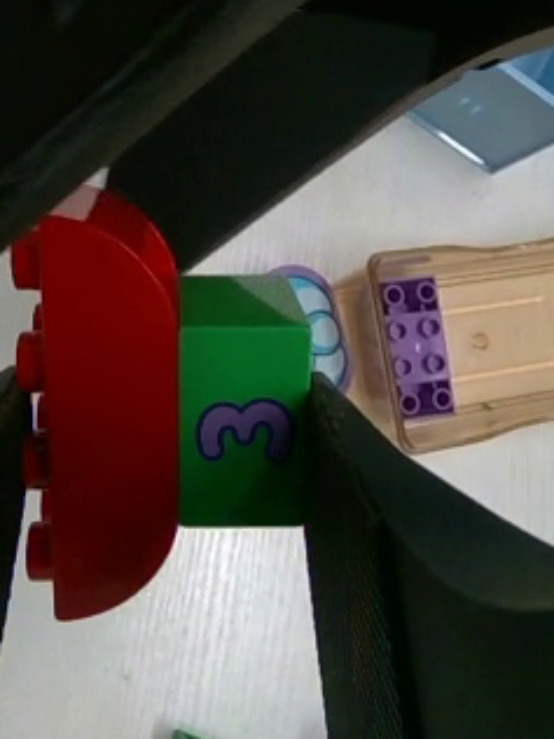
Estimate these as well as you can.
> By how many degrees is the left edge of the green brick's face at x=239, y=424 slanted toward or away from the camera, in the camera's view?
3° toward
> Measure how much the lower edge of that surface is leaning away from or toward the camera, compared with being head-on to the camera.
22° away
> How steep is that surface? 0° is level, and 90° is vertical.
26°
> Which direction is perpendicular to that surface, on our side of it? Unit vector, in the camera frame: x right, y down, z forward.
x=0.09, y=0.32, z=-0.94
